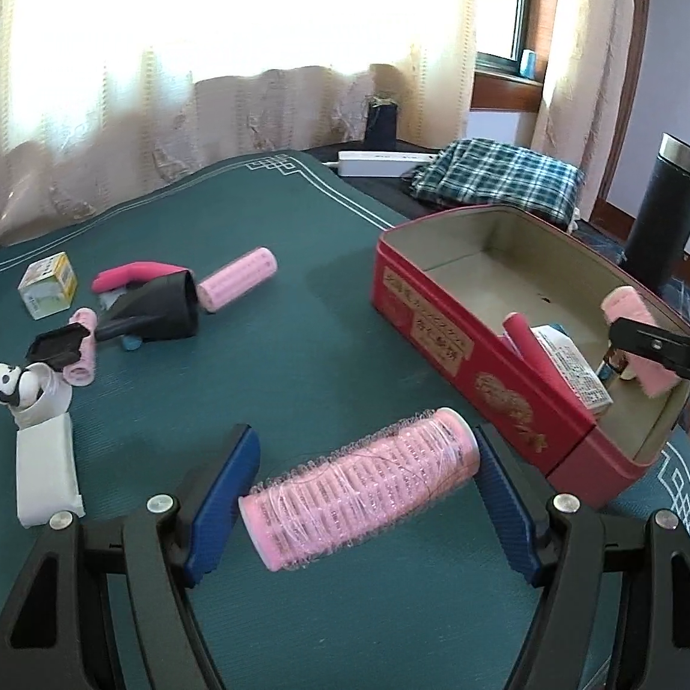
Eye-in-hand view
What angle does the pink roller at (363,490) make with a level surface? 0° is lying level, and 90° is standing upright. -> 2 deg
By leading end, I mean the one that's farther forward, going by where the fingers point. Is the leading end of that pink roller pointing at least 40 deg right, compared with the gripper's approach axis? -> yes
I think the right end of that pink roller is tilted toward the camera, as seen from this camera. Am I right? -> no
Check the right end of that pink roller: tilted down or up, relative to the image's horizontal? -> up
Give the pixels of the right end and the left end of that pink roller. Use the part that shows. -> (470,428) and (252,542)
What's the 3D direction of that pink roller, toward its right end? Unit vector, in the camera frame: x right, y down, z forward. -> x=0.88, y=-0.37, z=0.29
